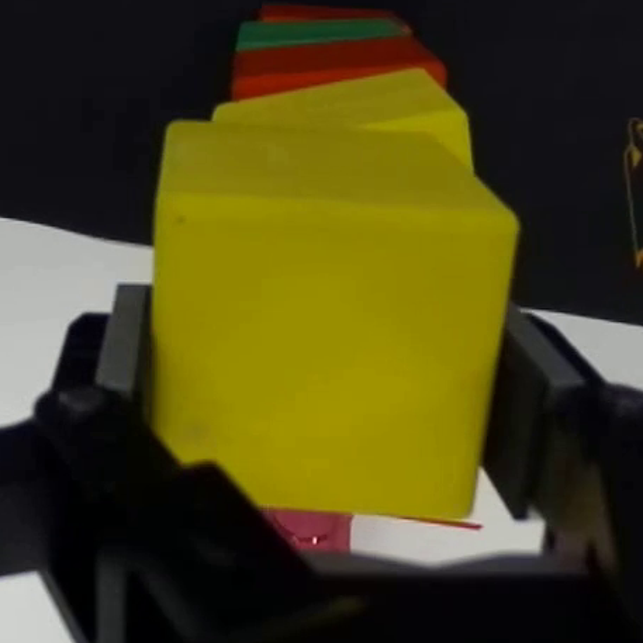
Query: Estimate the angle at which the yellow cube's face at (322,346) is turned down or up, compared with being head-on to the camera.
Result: 23 deg down
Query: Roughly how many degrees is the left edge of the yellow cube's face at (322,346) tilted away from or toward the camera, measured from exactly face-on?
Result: 6 deg toward the camera
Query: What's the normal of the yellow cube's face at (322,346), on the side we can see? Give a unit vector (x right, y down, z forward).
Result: x=0.10, y=0.37, z=-0.92
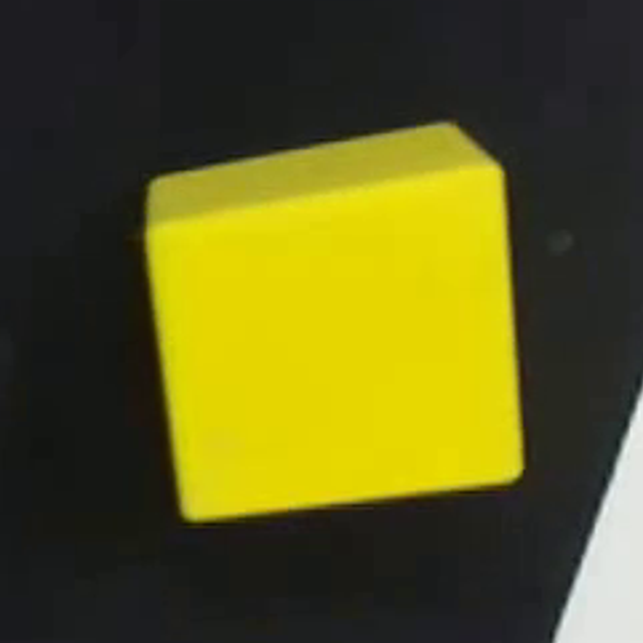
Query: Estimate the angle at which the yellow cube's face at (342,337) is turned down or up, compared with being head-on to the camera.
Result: 13 deg down
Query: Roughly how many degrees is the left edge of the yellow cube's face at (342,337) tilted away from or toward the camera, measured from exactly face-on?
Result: 5 deg toward the camera
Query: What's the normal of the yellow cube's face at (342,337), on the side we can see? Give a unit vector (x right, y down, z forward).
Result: x=0.08, y=0.22, z=-0.97
